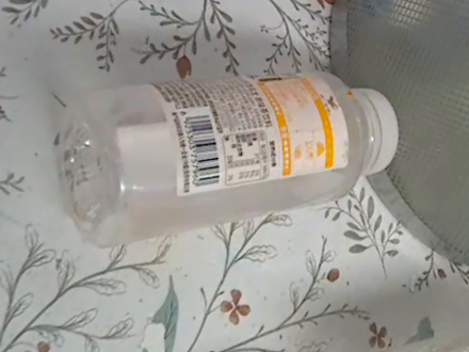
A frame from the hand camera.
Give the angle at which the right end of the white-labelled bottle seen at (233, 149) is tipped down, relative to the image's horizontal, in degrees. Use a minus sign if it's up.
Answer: -10
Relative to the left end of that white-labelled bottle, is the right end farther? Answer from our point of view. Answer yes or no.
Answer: yes
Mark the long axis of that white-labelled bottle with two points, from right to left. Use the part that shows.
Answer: (396, 121) and (59, 179)
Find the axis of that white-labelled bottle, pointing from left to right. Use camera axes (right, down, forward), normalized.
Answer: [0.87, -0.16, 0.47]
